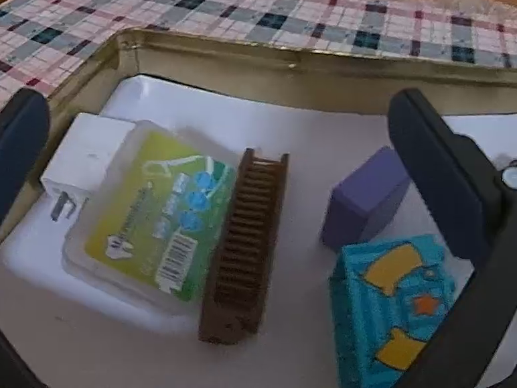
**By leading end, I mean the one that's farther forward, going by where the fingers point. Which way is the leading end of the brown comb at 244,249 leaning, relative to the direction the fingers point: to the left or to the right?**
Right.

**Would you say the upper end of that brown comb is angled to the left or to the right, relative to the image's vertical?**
Right.

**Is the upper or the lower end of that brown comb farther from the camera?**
Upper.

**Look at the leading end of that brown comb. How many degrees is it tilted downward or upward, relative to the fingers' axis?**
8° up.

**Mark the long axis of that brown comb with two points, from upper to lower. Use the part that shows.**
267,150 and 218,344

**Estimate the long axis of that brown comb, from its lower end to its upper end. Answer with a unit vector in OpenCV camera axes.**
x=0.16, y=-0.79, z=0.59

